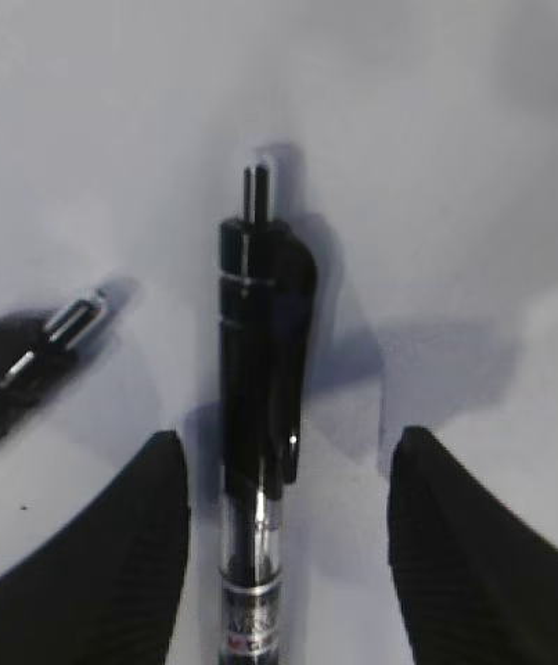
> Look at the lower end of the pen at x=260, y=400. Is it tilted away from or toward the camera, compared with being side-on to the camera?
away
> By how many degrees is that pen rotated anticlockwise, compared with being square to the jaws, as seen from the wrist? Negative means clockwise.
-3
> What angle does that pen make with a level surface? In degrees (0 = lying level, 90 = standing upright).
2°
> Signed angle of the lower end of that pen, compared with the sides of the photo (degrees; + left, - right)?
3
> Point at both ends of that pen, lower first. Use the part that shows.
x=248, y=664 and x=271, y=164
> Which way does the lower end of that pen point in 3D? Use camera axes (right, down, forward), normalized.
[-0.05, 0.95, 0.31]
